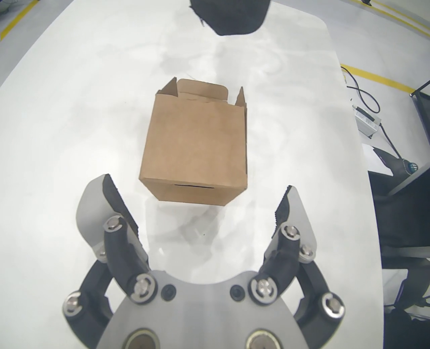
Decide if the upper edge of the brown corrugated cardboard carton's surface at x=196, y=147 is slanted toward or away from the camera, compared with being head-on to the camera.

away

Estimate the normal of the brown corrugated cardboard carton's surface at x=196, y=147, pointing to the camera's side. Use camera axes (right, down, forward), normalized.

[0.15, -0.34, -0.93]

